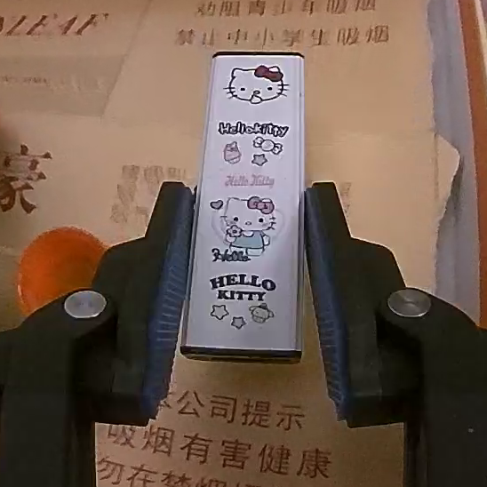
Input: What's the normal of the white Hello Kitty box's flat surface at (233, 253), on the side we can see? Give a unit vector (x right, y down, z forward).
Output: (-0.02, -0.32, -0.95)
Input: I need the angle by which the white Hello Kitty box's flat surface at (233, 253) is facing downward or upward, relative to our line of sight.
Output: up by 18°
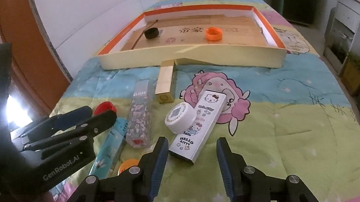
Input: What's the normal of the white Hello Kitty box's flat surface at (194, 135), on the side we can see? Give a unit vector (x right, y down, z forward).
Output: (-0.17, -0.66, -0.73)
